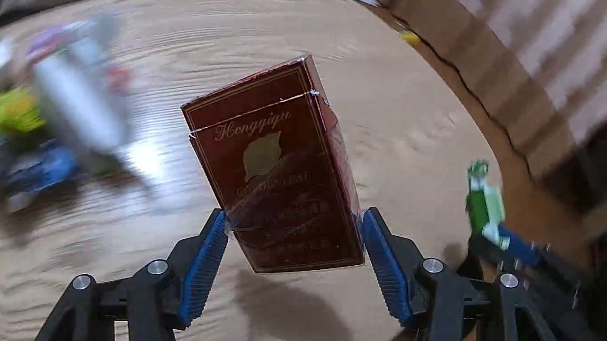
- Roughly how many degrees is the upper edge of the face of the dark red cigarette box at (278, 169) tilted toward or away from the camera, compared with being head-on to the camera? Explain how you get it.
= Normal (right, down, forward): [-0.11, 0.36, -0.93]
Result: toward by 21 deg
